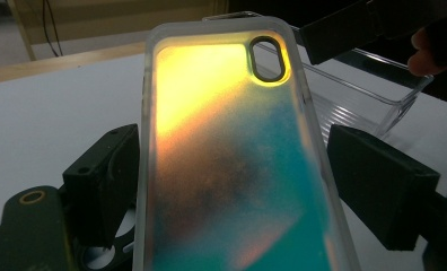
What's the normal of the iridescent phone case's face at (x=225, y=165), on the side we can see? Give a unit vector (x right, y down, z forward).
[0.00, -0.39, -0.92]
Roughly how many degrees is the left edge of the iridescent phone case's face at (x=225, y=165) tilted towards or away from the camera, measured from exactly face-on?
Towards by 1 deg.
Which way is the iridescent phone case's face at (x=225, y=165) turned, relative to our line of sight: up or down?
Up.
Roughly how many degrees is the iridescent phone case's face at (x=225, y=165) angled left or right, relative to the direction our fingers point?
Left by 4 deg.
